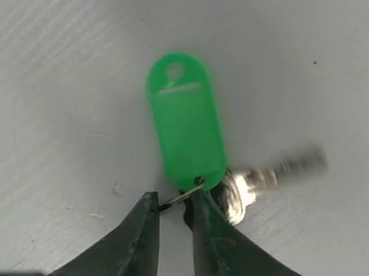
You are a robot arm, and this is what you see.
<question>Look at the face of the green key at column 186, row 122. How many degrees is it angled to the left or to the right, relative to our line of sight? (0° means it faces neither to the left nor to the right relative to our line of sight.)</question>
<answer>1° right</answer>
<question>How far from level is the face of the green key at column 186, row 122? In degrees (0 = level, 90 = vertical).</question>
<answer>2°</answer>
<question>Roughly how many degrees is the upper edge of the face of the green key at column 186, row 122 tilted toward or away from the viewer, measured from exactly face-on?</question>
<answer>4° toward</answer>
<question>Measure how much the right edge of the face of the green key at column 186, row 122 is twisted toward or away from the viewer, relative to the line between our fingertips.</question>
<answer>0°</answer>
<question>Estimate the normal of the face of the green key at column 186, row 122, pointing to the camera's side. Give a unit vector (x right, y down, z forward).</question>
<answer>[0.01, 0.10, -1.00]</answer>
